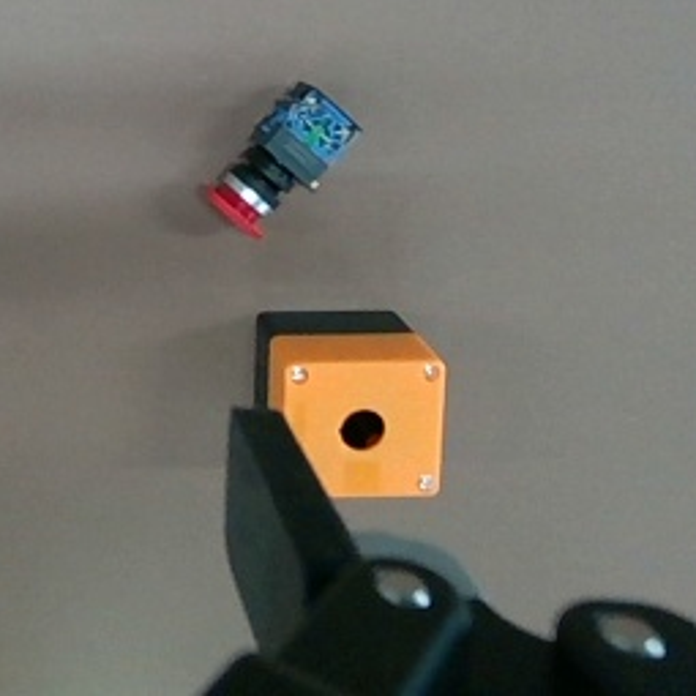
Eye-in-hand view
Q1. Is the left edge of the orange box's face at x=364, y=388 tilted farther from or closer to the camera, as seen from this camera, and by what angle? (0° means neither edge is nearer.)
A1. Closer by 18°

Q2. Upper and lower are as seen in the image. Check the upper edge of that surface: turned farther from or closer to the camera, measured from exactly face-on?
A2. Closer

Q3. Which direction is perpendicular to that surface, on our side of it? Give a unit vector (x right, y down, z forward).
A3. [0.27, 0.42, -0.87]

